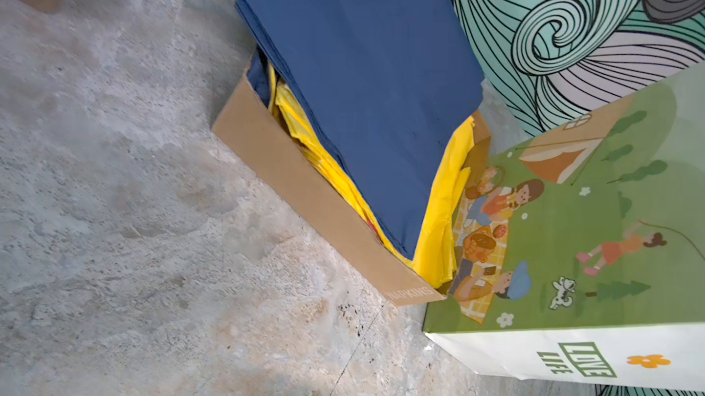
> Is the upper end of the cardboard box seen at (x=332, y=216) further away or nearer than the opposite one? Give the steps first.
Ends: upper (x=221, y=103); lower (x=427, y=315)
Axis, lower to upper (right, down, forward): [-0.66, -0.67, -0.33]
Result: Nearer.
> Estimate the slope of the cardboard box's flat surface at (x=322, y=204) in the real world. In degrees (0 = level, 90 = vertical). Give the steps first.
Normal (right, down, forward): [-0.45, 0.70, -0.56]
Up: [0.64, -0.32, -0.70]
Result: 83°.
